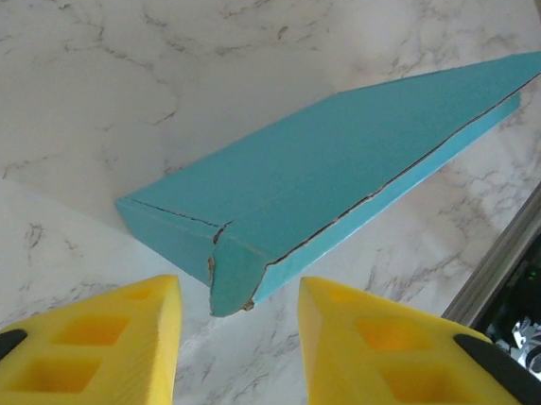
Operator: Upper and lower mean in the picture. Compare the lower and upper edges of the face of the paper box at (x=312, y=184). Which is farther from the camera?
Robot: The upper edge.
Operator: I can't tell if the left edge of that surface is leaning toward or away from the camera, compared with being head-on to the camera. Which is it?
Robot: Away from the camera.
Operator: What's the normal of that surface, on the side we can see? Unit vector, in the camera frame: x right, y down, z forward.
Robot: x=-0.31, y=-0.88, z=-0.35
